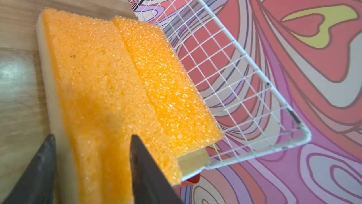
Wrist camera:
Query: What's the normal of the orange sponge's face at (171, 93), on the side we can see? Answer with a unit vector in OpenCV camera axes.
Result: x=0.72, y=-0.44, z=-0.53
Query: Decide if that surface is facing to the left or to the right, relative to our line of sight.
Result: right
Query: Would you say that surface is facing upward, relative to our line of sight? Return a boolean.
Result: true
